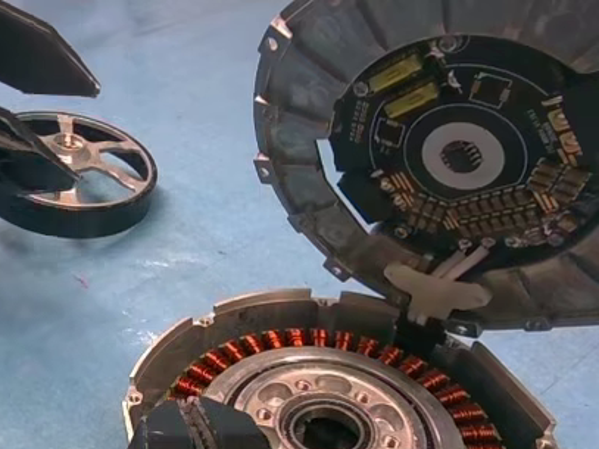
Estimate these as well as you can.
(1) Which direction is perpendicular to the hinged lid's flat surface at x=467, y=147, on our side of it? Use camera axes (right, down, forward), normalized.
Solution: (-0.50, 0.58, -0.64)
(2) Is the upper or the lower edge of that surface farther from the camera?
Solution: The lower edge.
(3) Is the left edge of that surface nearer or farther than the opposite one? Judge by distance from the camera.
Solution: Farther.
